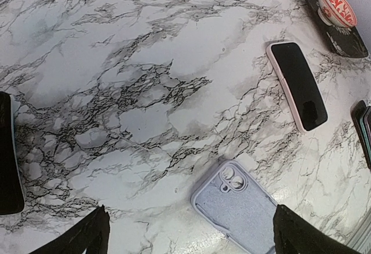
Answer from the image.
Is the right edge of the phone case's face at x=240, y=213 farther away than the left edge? yes
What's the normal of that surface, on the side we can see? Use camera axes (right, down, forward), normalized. (0.19, -0.14, -0.97)
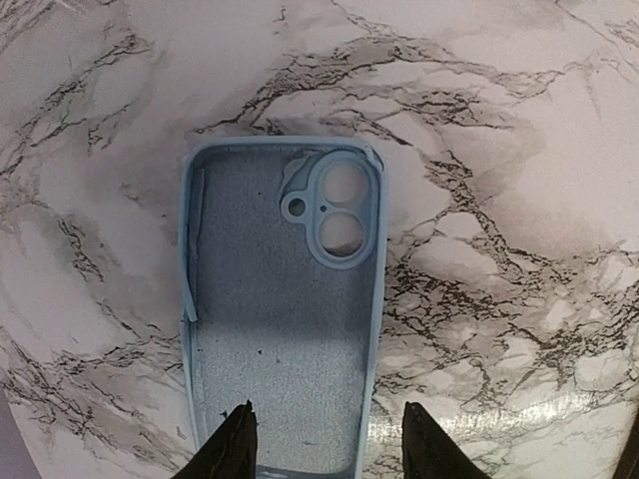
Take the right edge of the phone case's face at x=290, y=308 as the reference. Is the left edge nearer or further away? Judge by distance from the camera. further away
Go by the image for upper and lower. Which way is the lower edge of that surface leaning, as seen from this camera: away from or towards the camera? away
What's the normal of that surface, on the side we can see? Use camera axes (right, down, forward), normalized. (-0.10, 0.09, -0.99)
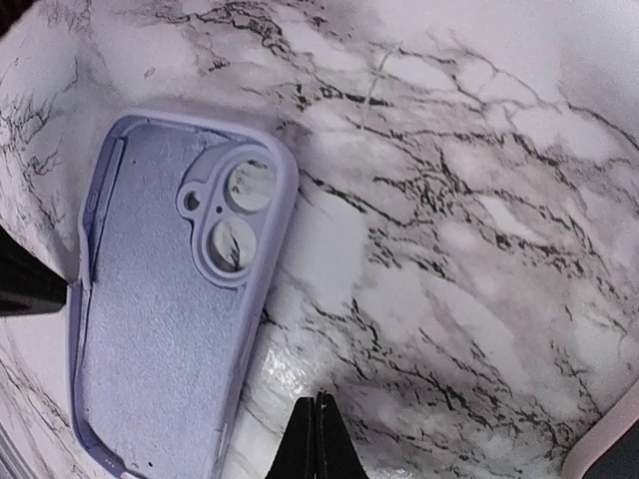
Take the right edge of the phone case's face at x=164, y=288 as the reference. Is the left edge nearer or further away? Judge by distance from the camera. further away
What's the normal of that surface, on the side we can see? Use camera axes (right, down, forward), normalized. (-0.21, 0.03, -0.98)
